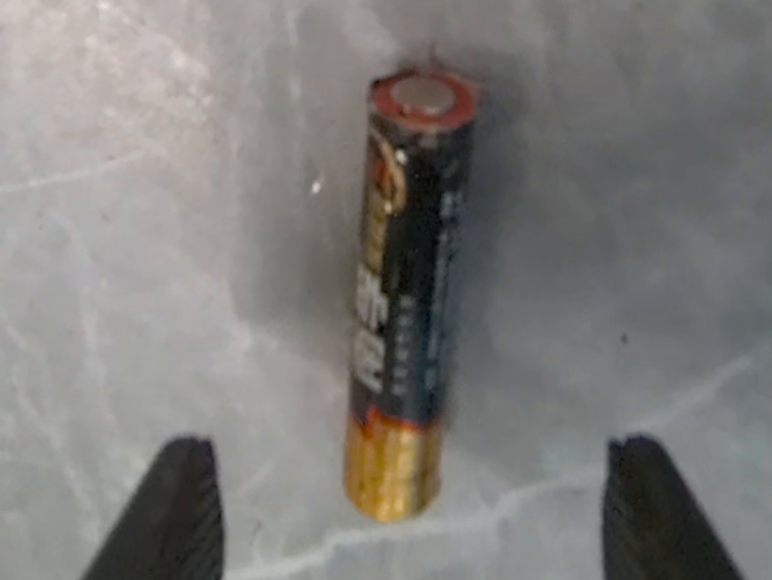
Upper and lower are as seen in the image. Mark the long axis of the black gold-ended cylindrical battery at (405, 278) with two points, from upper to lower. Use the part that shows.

(424, 65) and (382, 520)

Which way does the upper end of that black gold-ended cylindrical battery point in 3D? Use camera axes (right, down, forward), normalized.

(0.07, -0.80, -0.59)

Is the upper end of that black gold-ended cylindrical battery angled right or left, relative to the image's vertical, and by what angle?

5 degrees right

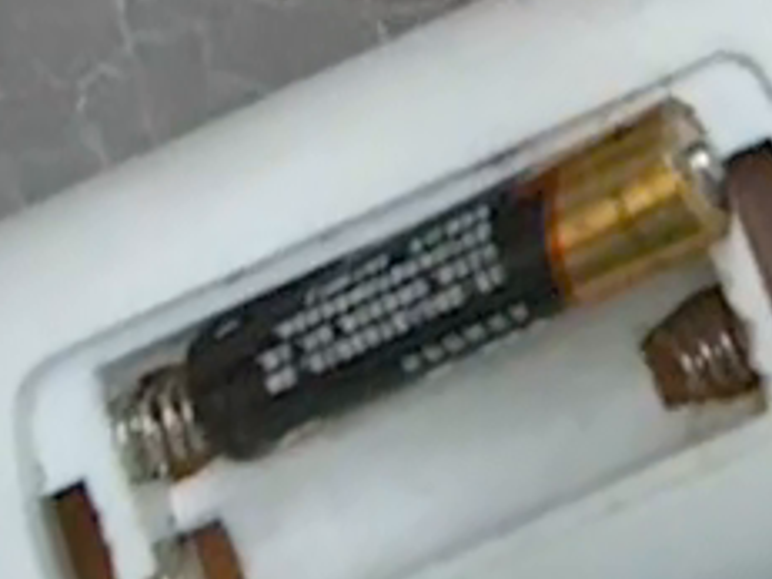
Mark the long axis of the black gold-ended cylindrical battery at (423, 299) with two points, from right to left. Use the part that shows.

(716, 163) and (118, 440)

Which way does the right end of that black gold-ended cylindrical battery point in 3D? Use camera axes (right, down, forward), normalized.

(0.88, -0.37, -0.30)

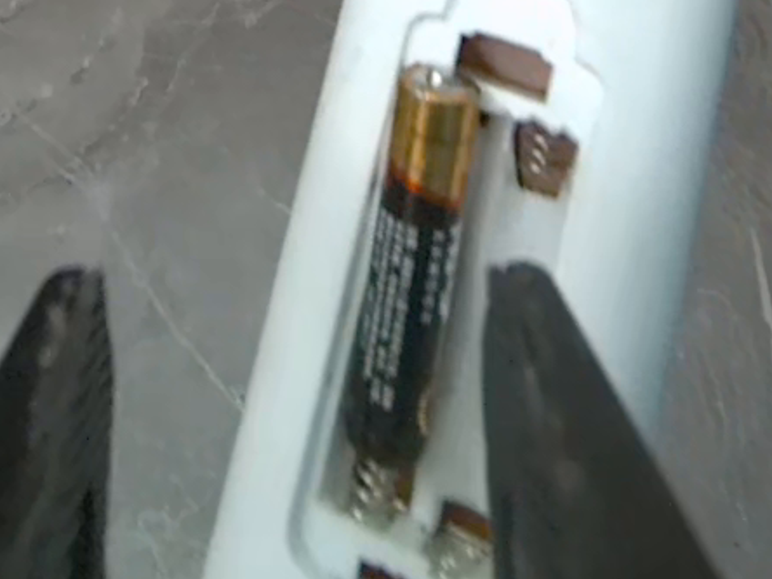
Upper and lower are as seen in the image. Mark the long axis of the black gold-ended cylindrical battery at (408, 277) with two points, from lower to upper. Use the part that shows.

(366, 517) and (444, 68)

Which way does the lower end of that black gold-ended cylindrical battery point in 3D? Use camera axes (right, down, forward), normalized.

(-0.20, 0.92, 0.34)

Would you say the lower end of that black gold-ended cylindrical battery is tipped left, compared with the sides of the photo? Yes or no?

Yes

